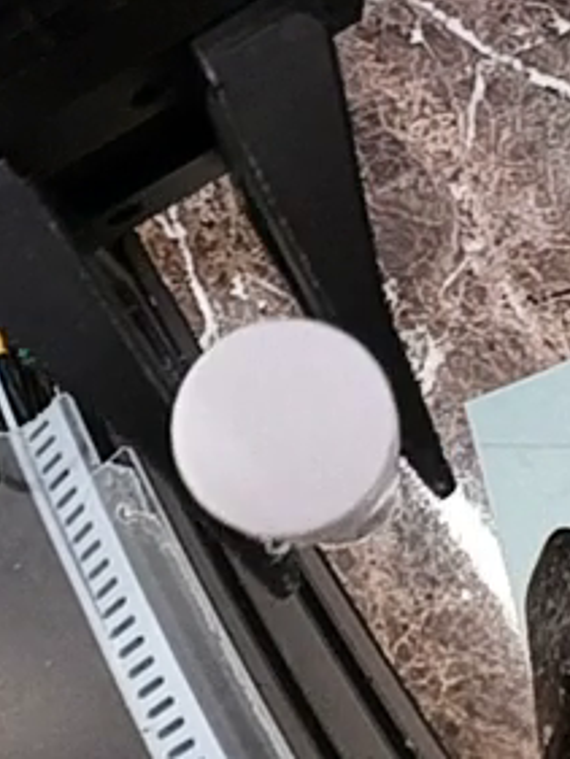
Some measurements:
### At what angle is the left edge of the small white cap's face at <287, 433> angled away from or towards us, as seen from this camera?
12° away from us

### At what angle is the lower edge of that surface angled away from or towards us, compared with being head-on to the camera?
7° towards us

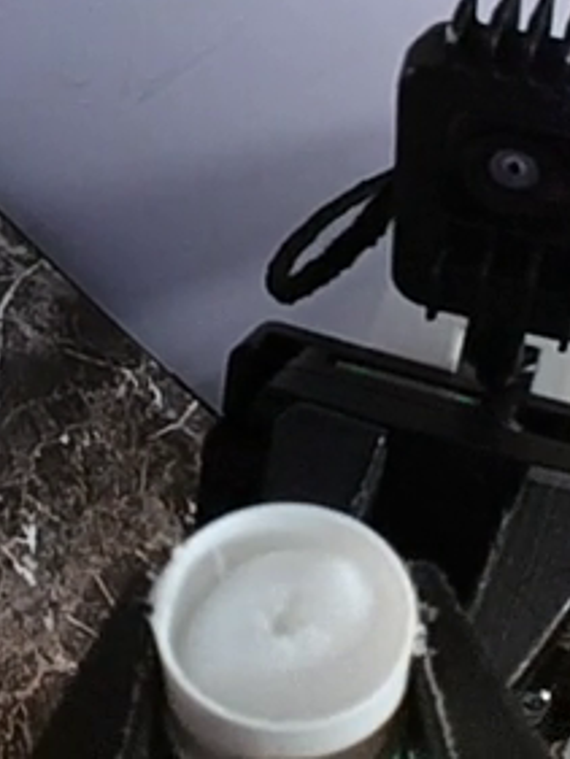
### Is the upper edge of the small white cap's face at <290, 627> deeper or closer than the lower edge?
deeper

